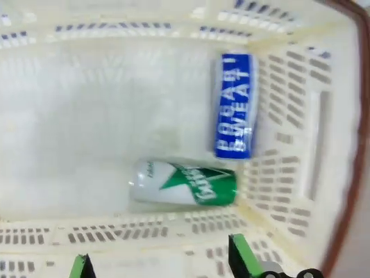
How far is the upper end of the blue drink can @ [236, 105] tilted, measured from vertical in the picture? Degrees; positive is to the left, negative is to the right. -4
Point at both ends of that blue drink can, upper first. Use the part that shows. [238, 52] and [231, 159]
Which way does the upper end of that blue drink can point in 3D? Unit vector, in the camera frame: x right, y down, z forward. (0.07, -0.98, -0.17)
